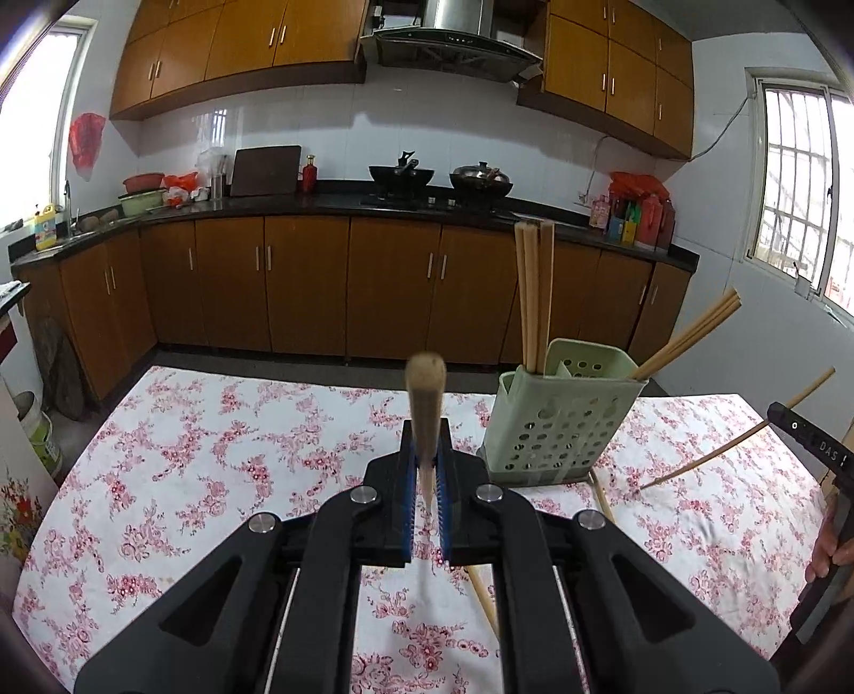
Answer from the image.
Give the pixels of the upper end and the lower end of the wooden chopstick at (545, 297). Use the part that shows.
(545, 221) and (540, 374)
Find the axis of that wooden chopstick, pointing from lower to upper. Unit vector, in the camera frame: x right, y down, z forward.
x=-0.22, y=-0.65, z=-0.73
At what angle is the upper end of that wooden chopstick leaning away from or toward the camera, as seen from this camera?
44° toward
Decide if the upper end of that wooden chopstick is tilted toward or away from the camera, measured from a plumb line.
toward
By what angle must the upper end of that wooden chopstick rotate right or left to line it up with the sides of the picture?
turn it 2° left
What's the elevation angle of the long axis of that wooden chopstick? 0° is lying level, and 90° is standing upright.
62°
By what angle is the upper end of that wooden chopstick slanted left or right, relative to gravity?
11° left
